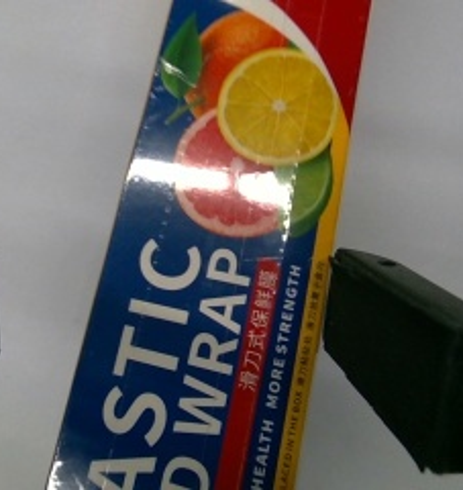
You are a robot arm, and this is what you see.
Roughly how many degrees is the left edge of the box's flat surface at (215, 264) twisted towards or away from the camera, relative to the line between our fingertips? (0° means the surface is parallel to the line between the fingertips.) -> 7° away from the camera
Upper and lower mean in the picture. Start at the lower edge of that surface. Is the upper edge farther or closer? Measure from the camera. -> farther
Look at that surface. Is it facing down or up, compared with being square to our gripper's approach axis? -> up
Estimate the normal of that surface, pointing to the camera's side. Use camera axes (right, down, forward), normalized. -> (0.11, -0.21, -0.97)
